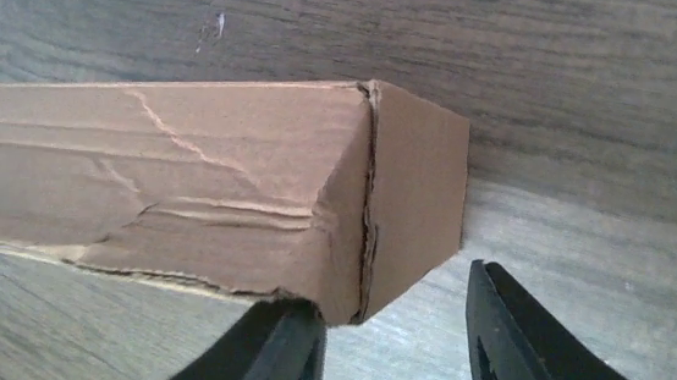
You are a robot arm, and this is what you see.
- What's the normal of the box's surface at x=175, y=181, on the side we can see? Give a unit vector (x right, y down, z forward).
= (-0.26, -0.64, -0.73)
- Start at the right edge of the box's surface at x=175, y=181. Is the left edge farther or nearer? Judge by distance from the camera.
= farther
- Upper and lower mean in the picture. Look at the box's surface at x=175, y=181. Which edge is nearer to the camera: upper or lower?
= the lower edge
